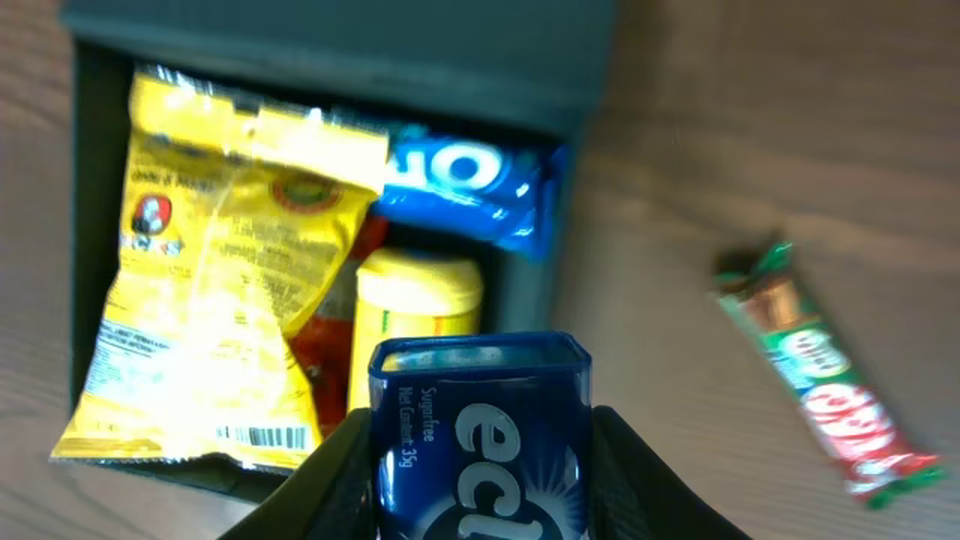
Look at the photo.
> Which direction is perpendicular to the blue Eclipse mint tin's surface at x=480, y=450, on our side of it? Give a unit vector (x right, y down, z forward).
(0.04, 0.05, -1.00)
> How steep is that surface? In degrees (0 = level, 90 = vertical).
12 degrees
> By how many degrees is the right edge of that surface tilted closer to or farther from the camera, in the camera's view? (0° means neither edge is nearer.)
farther by 2 degrees
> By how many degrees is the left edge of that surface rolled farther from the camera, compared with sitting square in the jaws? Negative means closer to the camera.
-2
